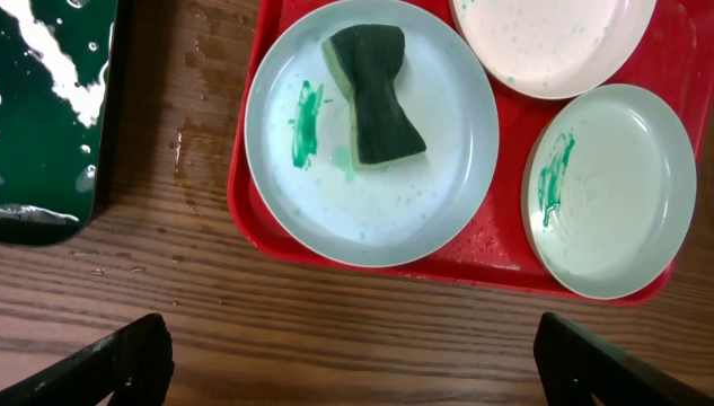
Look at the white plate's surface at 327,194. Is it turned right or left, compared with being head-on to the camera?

Right.

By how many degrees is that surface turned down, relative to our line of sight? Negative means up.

4

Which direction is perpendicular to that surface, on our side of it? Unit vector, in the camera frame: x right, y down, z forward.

[0.27, 0.09, -0.96]

